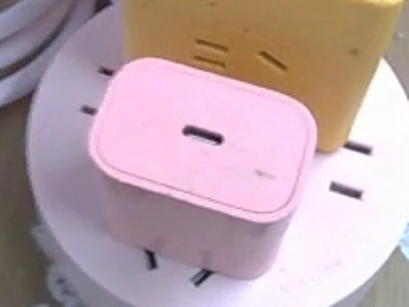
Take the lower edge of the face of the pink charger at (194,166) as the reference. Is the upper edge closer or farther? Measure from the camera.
Farther
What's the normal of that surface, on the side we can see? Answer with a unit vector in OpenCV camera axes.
(0.02, -0.38, -0.93)
